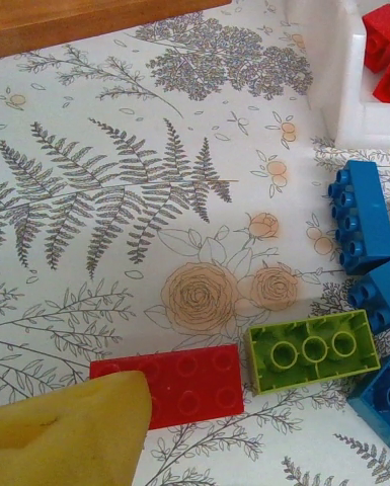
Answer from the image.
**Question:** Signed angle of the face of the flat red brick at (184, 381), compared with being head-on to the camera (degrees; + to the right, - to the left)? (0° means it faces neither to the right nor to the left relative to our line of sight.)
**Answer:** 0

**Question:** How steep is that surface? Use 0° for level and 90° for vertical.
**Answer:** 1 degree.

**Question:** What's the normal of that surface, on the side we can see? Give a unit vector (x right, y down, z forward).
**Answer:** [0.03, -0.39, -0.92]

